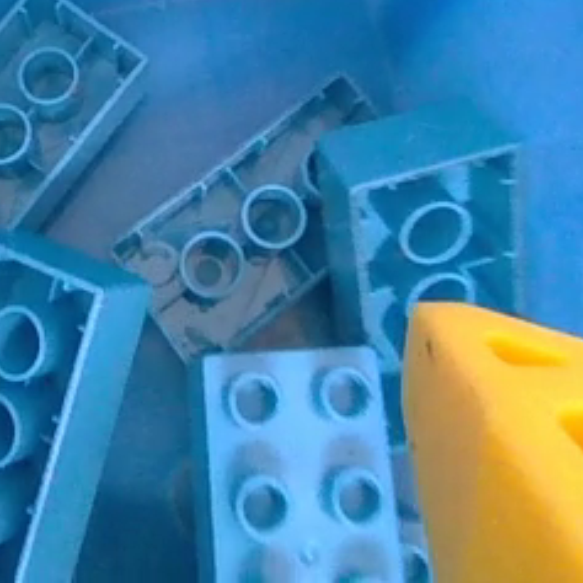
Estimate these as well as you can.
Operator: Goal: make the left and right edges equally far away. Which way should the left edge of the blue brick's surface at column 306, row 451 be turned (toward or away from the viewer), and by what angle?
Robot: turn it 12° away from the viewer
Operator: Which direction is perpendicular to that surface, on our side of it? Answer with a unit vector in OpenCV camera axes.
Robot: (0.19, -0.10, -0.98)
